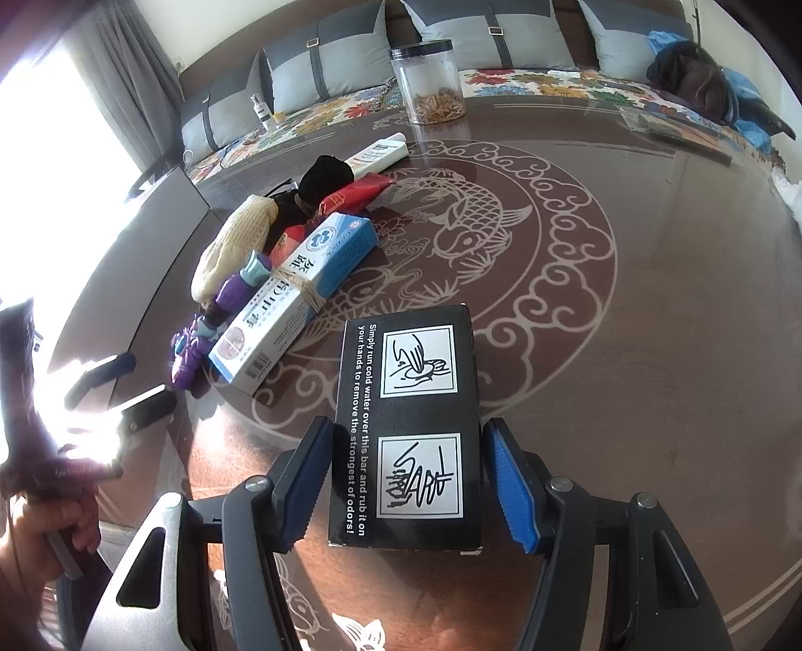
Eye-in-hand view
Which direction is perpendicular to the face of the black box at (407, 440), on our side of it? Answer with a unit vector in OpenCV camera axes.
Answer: x=-0.25, y=-0.54, z=-0.81
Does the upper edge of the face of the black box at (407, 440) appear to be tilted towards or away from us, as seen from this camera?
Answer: away
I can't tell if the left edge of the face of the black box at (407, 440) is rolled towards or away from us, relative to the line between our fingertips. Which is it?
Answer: away
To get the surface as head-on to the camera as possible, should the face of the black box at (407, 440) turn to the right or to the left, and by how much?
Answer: turn it right by 13 degrees
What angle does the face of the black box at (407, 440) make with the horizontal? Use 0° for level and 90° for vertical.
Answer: 1 degree
